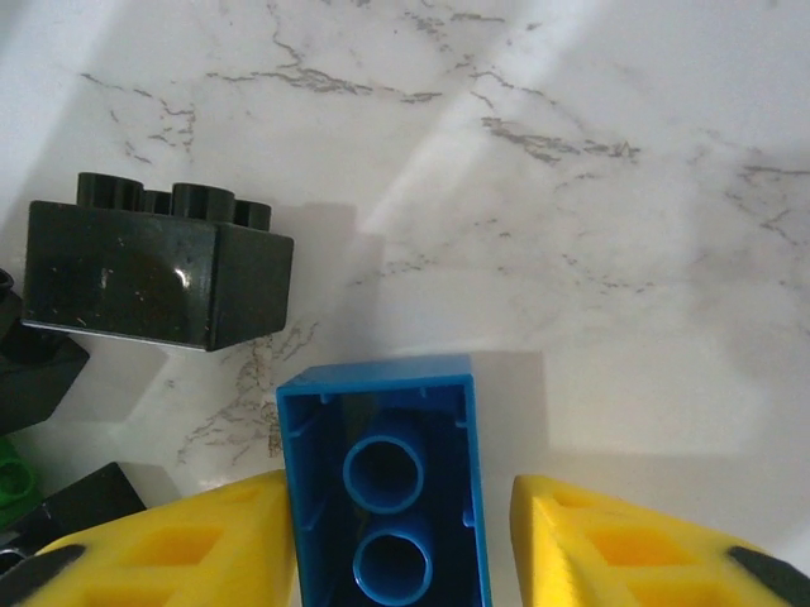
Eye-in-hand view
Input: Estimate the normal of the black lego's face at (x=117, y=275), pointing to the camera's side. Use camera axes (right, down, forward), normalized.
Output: x=-0.10, y=0.06, z=-0.99
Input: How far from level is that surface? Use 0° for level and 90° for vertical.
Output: 1 degree
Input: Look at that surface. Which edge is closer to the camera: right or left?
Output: the right edge
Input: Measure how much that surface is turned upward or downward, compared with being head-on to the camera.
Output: 1 degree downward
